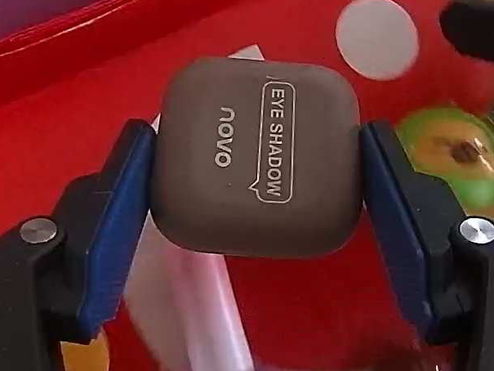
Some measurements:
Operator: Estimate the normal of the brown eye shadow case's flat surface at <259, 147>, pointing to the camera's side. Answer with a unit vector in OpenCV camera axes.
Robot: (0.04, -0.26, -0.96)
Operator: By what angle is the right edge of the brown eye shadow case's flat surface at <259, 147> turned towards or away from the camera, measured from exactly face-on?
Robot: 4 degrees away.
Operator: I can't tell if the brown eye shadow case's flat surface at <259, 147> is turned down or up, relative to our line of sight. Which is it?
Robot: Up.
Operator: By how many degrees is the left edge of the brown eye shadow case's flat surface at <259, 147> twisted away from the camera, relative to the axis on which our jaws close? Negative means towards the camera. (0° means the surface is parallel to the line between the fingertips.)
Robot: -2
